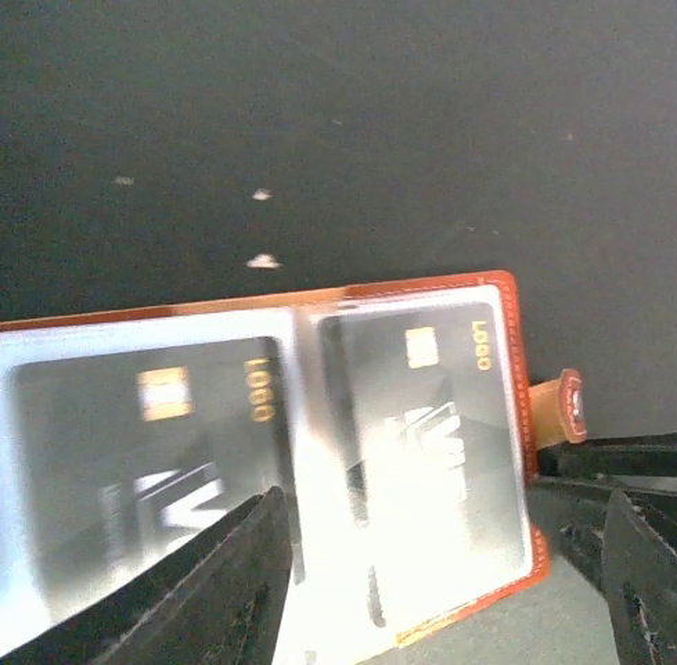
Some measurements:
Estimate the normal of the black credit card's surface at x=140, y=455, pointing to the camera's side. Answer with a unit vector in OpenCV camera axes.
(0.32, -0.04, -0.95)
